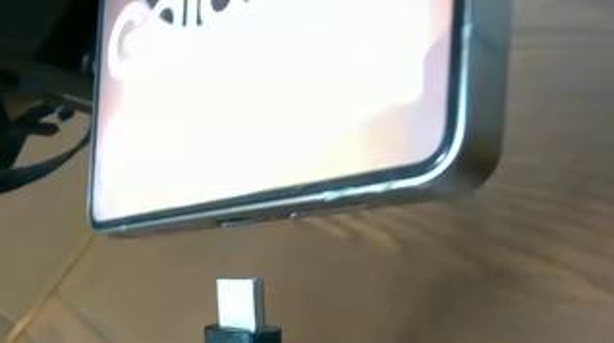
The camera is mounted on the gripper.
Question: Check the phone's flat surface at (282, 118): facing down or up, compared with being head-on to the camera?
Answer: Up.

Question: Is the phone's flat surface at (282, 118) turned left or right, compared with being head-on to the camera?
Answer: Left.

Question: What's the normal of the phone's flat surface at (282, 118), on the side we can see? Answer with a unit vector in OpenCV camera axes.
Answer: (-0.66, -0.22, -0.72)

